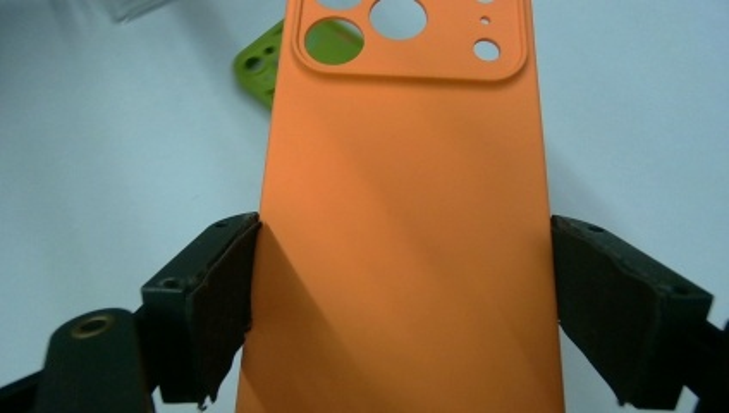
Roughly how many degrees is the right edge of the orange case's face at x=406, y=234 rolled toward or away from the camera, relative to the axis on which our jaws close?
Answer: 2 degrees toward
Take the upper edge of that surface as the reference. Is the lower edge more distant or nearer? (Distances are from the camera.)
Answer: nearer
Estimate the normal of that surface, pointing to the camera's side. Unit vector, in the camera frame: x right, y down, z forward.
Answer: [-0.02, -0.23, -0.97]
